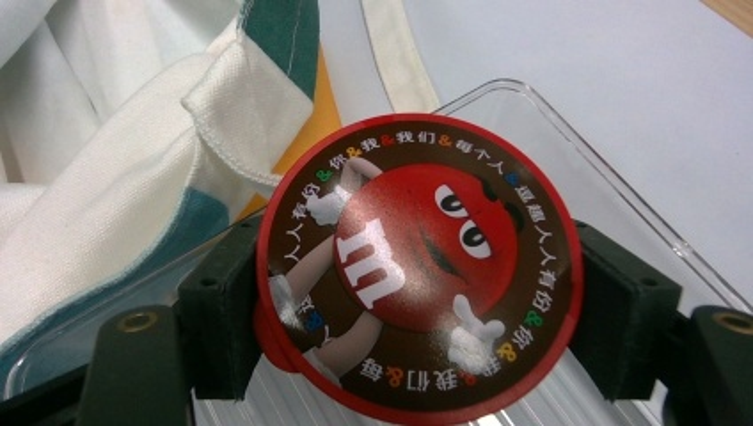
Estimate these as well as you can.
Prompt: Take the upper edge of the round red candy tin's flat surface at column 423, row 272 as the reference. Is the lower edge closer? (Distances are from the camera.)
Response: Yes

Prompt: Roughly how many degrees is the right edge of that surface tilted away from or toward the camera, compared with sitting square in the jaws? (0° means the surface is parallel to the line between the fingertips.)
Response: Away by 1°

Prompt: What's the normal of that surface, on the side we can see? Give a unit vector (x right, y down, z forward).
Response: [0.02, -0.32, -0.95]

